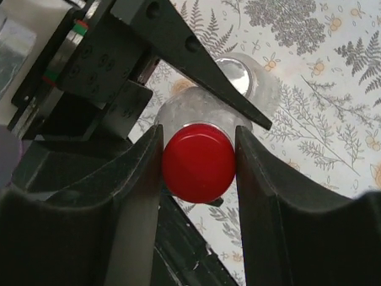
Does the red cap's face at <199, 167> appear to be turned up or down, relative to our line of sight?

Down

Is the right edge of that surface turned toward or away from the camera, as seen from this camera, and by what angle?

Away by 2°

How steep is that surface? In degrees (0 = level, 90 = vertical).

26°

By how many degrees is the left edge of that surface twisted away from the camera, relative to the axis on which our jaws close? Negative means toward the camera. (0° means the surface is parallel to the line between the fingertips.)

-3

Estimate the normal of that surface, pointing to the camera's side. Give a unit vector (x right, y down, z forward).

[0.01, 0.14, -0.99]

